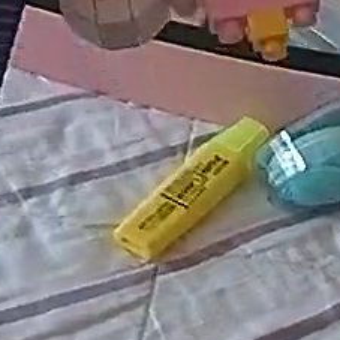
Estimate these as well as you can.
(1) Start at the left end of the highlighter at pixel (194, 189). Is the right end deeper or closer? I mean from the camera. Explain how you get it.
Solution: Ends: right (259, 123); left (128, 253)
Axis, left to right (right, down, forward): [0.57, -0.59, 0.57]
Result: deeper
